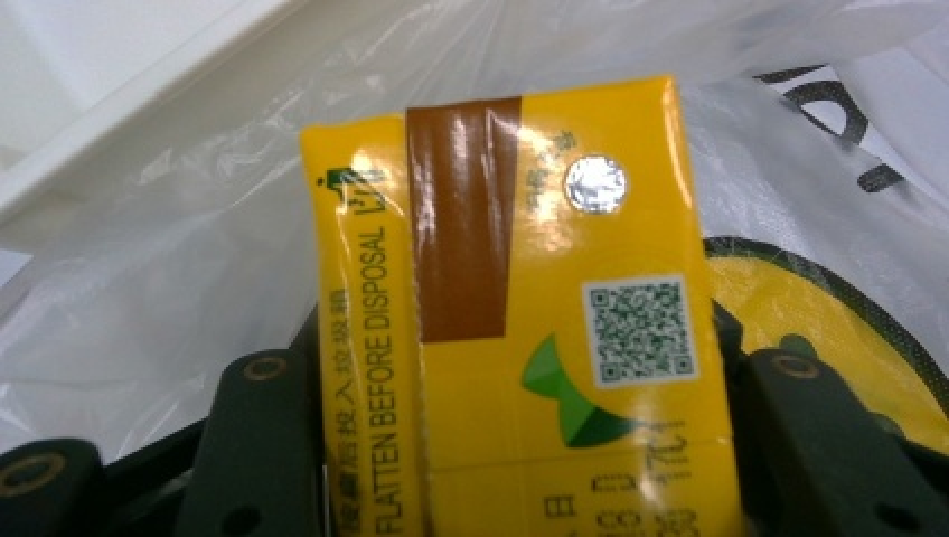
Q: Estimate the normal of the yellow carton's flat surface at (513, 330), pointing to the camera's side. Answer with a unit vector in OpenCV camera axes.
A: x=-0.06, y=-0.08, z=-0.99
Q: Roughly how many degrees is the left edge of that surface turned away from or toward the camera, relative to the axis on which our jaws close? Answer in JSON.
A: {"direction": "away", "degrees": 4}
